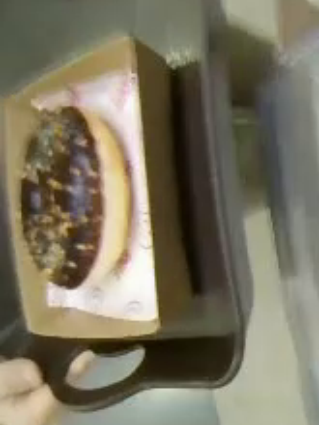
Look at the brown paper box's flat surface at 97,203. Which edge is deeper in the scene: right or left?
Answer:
The left edge
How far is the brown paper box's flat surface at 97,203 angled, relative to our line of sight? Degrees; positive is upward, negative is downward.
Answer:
-8
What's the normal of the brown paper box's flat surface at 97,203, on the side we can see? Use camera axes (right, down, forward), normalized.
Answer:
(-0.73, 0.09, -0.67)
